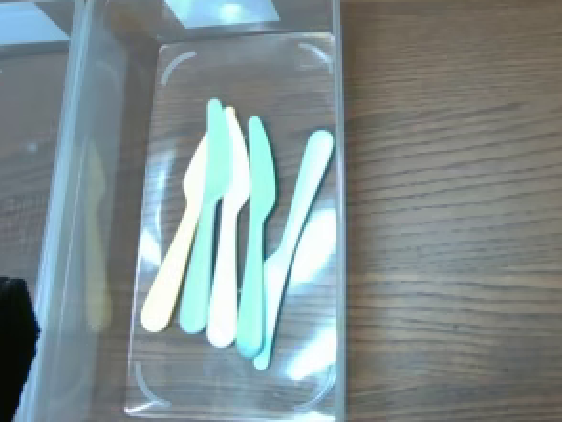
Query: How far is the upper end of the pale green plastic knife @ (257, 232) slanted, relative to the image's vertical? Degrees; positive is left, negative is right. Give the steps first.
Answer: Ends: upper (266, 117); lower (248, 358)
Result: -4
